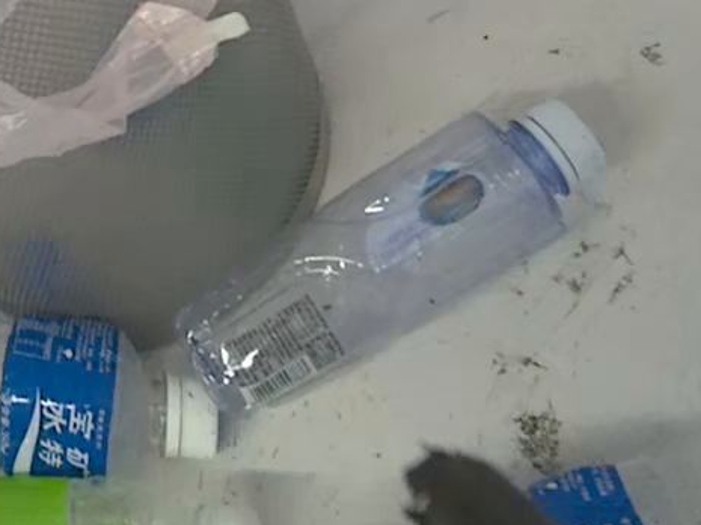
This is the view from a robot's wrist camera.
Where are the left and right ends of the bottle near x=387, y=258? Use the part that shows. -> x=202, y=380 and x=586, y=126
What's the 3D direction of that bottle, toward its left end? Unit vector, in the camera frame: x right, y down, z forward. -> [-0.83, 0.56, -0.09]
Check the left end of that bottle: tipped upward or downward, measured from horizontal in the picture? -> down
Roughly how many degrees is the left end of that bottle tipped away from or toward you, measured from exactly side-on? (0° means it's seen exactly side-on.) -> 7° toward
